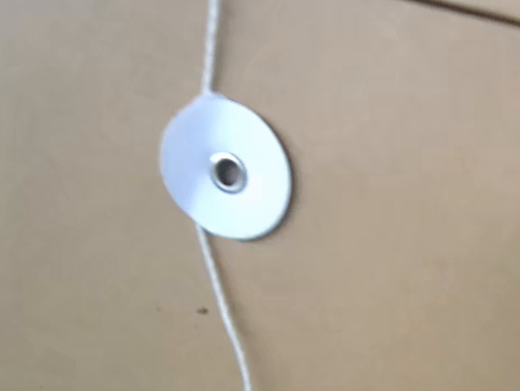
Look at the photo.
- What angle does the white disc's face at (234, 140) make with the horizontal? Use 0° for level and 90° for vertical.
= 68°
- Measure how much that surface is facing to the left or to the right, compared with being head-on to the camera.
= 28° left
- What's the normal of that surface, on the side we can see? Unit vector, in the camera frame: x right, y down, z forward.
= x=-0.44, y=0.14, z=-0.89
